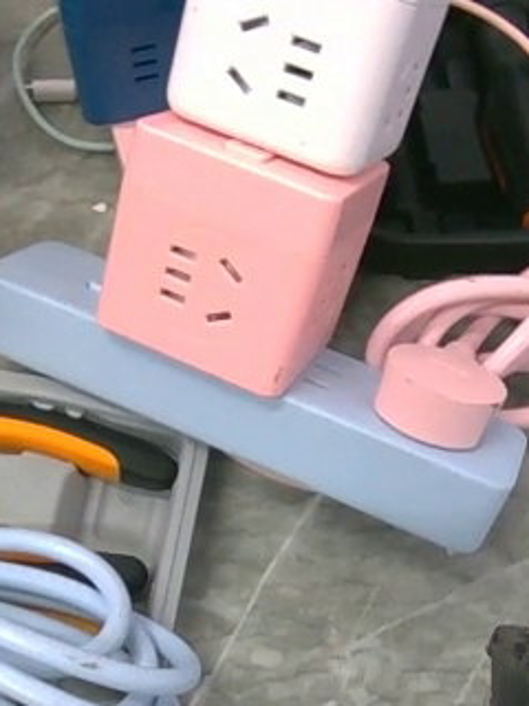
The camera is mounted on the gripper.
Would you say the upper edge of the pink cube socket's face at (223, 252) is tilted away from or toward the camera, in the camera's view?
toward the camera
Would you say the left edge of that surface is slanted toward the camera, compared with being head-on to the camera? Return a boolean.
false
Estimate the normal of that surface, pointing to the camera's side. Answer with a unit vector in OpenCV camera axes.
x=-0.34, y=0.33, z=-0.88
